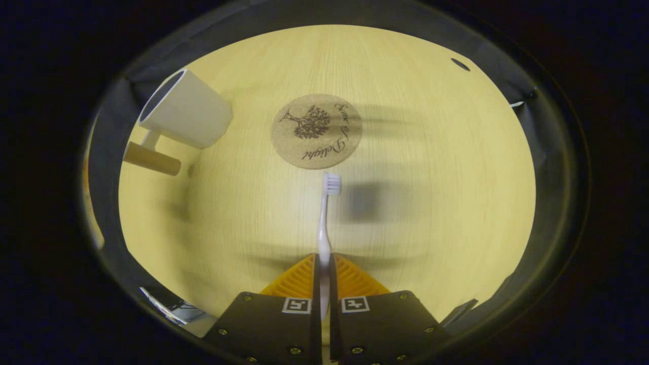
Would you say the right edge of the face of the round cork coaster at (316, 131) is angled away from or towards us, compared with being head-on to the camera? towards
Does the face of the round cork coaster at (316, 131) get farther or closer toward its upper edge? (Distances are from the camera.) farther
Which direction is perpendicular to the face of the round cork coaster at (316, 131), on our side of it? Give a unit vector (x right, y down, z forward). [-0.08, -0.12, -0.99]
